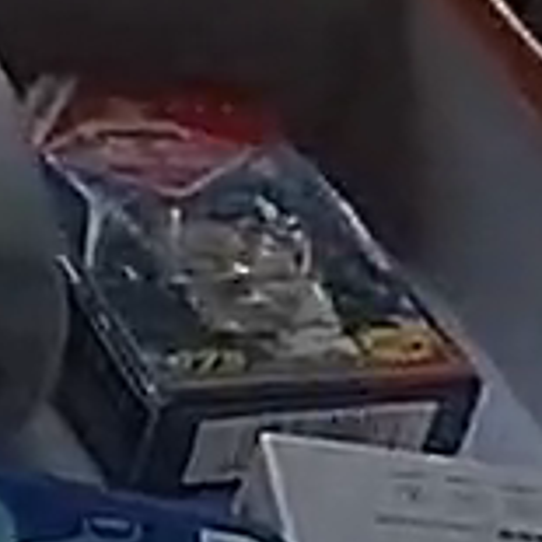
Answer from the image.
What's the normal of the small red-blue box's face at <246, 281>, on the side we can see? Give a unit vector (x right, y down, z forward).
[0.27, -0.81, -0.52]
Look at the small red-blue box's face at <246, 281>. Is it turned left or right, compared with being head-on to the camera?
Right
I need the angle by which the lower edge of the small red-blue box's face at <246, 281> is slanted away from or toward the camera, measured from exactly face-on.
Toward the camera by 57°
